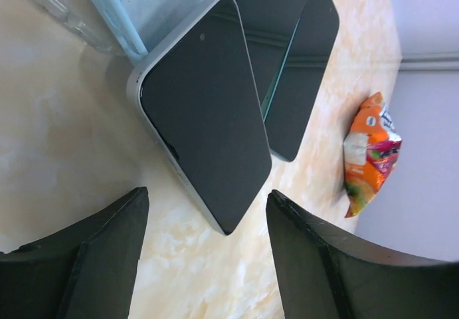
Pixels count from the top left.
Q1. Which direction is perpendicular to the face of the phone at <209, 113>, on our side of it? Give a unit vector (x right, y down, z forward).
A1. x=0.81, y=0.32, z=-0.50

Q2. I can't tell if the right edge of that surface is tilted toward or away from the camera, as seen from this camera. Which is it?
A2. Away from the camera.

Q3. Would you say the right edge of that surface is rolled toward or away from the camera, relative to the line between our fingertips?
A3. Away from the camera.

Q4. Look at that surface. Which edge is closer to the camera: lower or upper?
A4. The upper edge.

